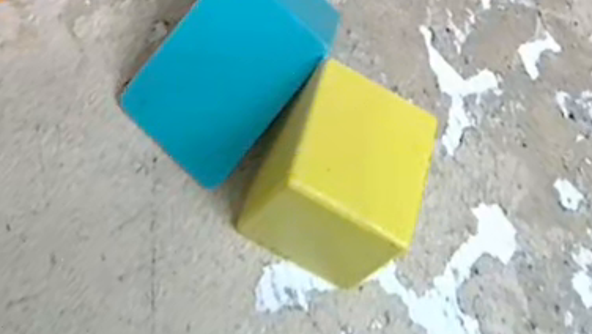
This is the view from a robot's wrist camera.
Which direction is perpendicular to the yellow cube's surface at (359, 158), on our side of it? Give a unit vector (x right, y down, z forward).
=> (0.38, -0.32, -0.87)
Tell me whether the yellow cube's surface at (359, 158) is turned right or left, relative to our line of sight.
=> Right
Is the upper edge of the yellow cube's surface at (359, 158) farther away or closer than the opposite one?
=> Farther away
